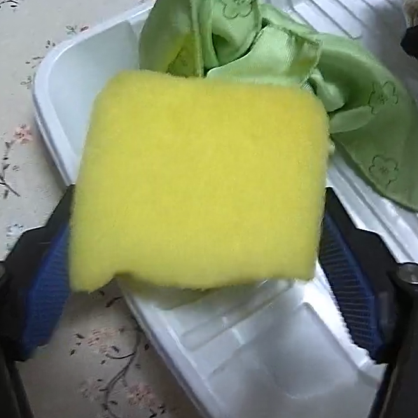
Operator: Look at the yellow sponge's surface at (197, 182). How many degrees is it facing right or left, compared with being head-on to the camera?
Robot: 5 degrees right
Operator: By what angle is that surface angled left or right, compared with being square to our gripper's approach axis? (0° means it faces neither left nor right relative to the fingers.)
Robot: 5 degrees right
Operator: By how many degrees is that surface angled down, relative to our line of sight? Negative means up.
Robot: -10
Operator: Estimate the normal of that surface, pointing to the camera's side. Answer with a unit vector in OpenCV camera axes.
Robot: x=0.11, y=-0.10, z=-0.99
